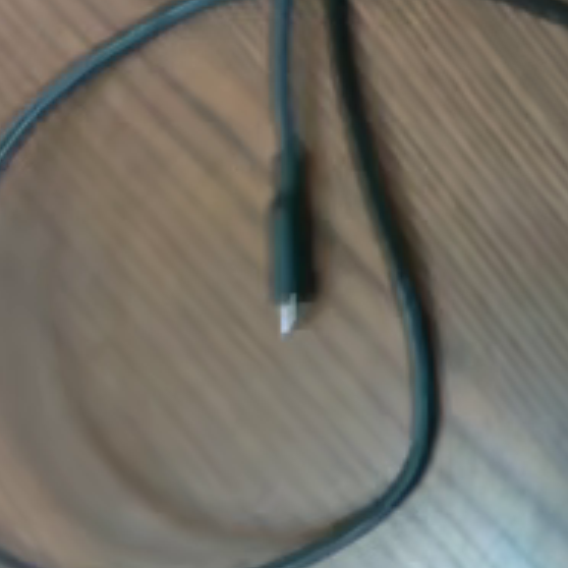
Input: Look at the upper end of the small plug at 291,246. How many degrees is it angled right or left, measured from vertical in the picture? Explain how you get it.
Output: Ends: upper 289,157; lower 292,334
Result: 1° left
